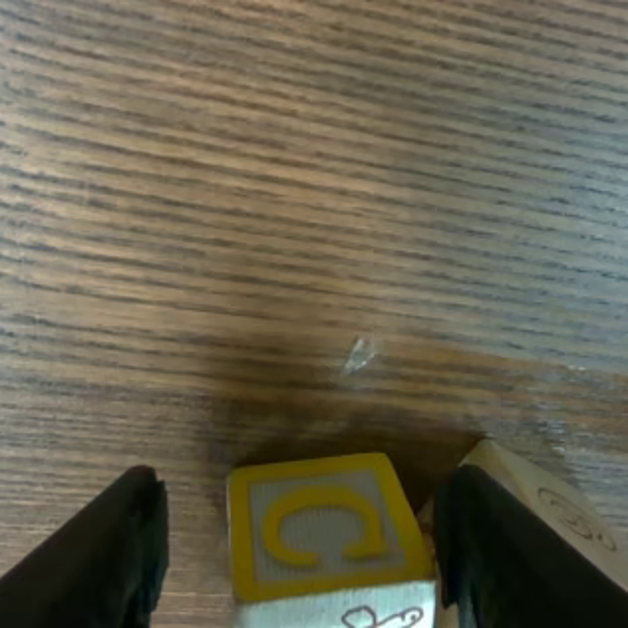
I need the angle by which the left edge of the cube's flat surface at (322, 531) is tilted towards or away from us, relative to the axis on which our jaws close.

5° away

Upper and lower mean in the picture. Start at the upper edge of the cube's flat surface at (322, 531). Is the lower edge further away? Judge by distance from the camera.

no

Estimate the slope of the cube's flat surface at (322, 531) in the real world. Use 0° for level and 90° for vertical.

87°

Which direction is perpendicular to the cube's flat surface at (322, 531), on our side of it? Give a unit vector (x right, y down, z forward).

x=-0.07, y=-0.88, z=-0.47

